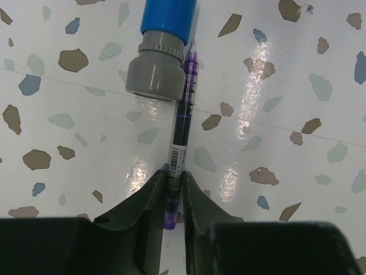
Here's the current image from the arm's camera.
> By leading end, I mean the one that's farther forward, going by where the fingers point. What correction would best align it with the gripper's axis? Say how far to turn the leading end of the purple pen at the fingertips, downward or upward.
Turn it 48 deg down.
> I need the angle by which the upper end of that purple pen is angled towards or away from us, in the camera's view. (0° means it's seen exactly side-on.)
7 deg towards.
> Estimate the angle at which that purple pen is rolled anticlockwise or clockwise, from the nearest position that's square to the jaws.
11 deg clockwise.
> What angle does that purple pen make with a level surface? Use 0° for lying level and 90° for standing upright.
1 deg.
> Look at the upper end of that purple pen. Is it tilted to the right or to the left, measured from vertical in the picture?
Right.
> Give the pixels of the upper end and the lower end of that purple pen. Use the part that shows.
[196, 40] and [167, 229]
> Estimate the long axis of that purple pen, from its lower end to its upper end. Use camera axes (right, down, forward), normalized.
[0.15, -0.98, -0.11]
